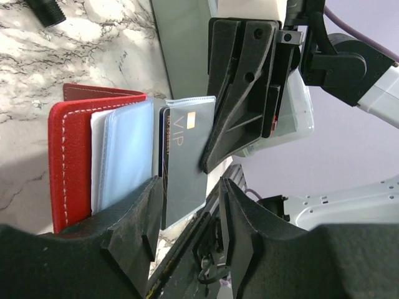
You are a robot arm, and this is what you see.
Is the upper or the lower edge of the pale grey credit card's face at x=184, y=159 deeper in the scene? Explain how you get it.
Normal (right, down, forward): [0.80, 0.25, -0.55]
Result: the lower edge
